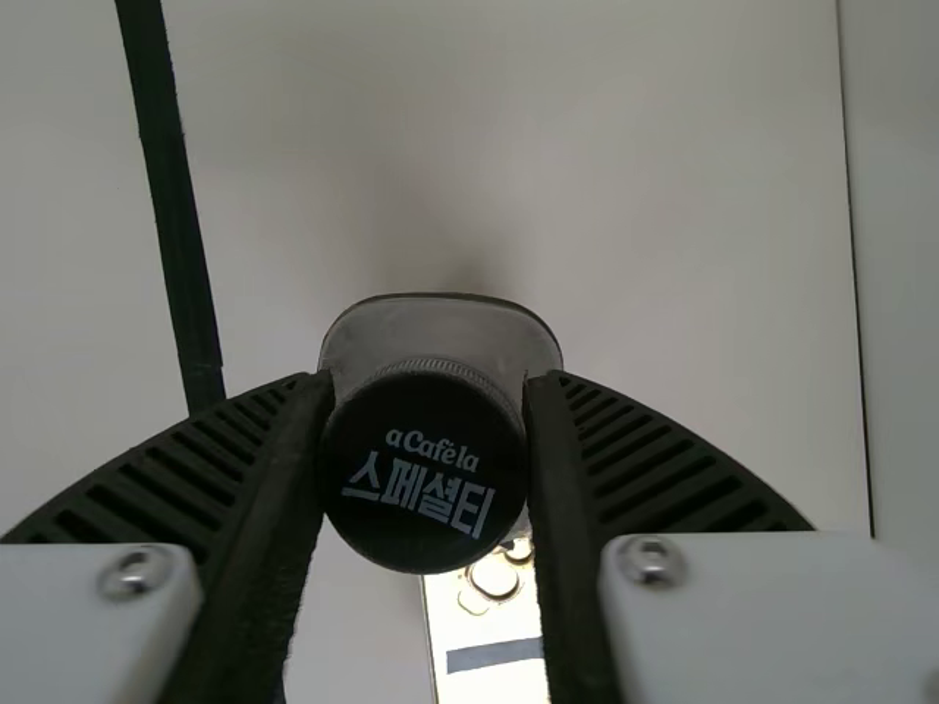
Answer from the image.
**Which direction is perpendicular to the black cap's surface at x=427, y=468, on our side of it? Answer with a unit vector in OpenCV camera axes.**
(-0.05, 0.05, -1.00)

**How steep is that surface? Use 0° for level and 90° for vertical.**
6 degrees

